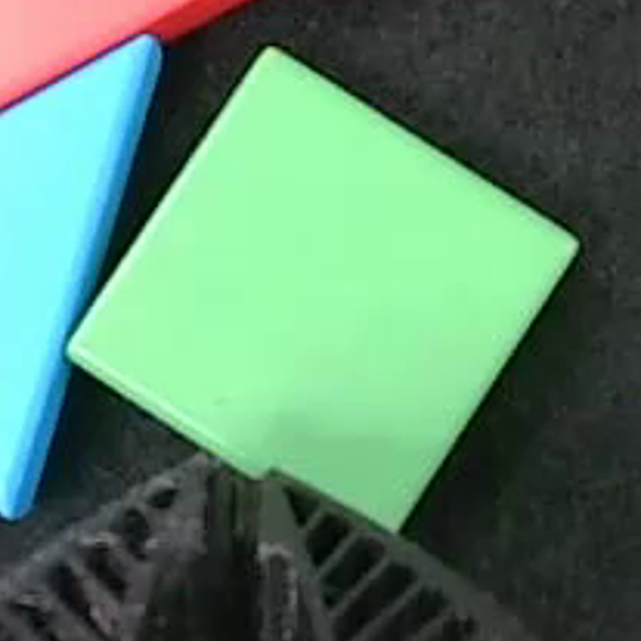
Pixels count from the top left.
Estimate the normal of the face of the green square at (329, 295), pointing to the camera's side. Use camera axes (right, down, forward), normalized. (-0.03, -0.09, -1.00)
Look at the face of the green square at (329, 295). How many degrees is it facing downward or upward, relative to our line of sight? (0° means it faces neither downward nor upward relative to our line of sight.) up by 6°
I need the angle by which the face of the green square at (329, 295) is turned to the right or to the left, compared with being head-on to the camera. left by 1°
